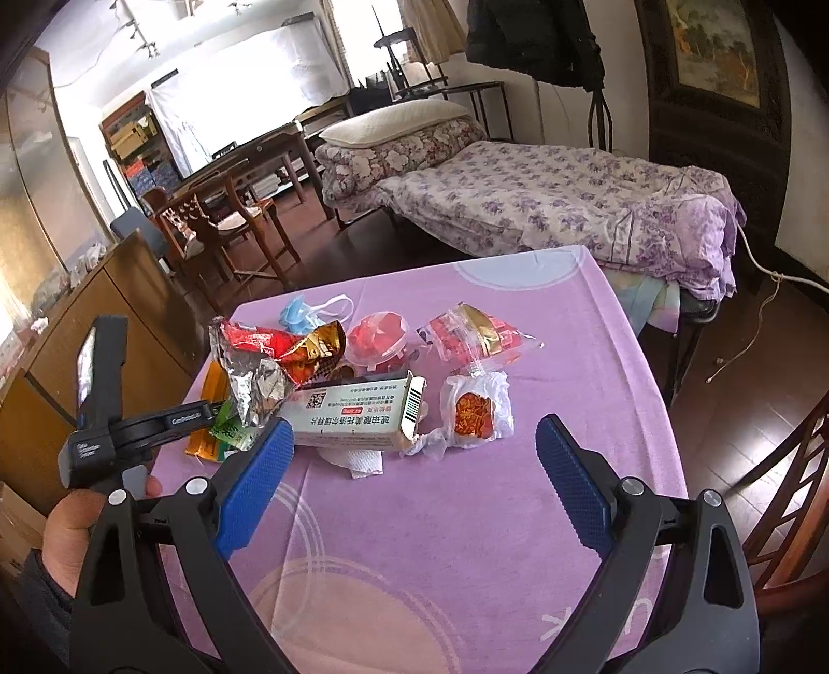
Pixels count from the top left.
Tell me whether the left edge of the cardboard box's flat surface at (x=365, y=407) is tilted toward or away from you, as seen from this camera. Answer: Away.
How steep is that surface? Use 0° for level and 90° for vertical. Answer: 8 deg.
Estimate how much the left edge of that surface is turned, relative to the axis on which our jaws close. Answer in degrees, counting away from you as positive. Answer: 22
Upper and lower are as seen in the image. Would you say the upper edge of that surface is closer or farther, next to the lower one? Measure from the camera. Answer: Farther.
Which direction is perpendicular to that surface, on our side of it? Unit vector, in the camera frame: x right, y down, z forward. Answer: x=-0.38, y=-0.61, z=-0.69
